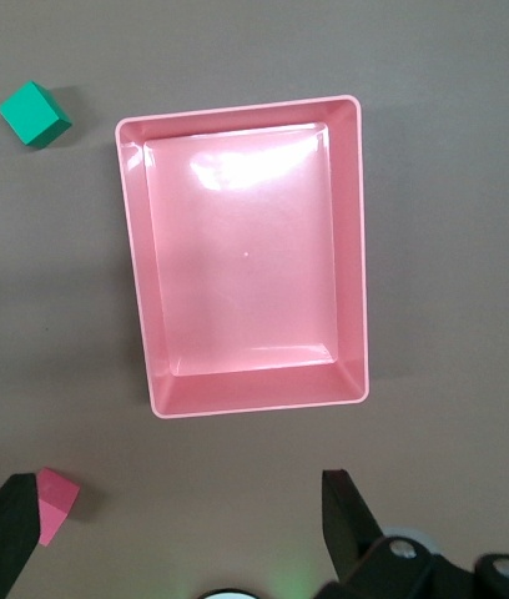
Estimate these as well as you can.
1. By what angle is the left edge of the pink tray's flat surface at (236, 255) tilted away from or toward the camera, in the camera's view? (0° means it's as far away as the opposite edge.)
1 degree toward.
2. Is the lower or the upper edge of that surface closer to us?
Upper.
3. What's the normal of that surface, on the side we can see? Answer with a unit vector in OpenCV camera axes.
[0.05, 0.23, -0.97]
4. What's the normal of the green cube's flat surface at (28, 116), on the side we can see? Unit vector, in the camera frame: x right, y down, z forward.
[0.04, 0.26, -0.96]
